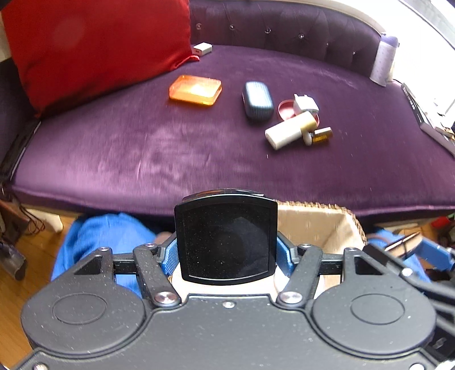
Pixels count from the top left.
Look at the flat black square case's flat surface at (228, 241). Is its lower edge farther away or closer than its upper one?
Farther away.
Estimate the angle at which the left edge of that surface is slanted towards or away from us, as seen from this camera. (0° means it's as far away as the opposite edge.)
Towards us by 3 deg.
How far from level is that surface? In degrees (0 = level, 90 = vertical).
35 deg.
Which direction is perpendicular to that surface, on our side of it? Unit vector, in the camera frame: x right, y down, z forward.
[0.05, 0.10, -0.99]
